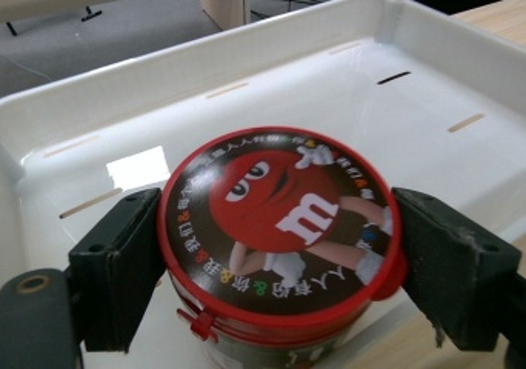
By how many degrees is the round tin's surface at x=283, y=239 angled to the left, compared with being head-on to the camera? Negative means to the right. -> -6
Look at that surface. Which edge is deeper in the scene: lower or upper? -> upper
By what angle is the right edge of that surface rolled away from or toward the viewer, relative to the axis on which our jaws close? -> 0°
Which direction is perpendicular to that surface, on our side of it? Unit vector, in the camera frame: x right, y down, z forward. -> x=0.04, y=-0.62, z=-0.78
